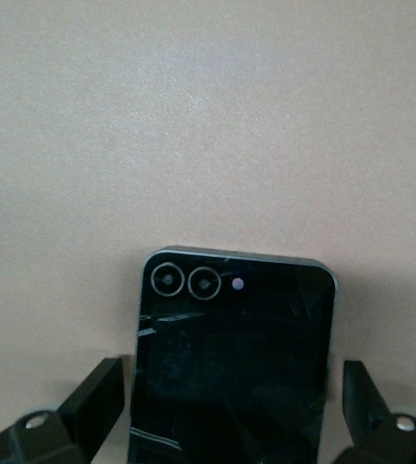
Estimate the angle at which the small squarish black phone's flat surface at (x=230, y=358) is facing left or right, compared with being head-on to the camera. left by 3°
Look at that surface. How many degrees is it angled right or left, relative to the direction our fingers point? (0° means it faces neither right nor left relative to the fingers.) right by 1°
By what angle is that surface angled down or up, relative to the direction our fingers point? up by 5°
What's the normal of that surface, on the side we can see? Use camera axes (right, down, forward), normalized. x=-0.11, y=0.03, z=-0.99
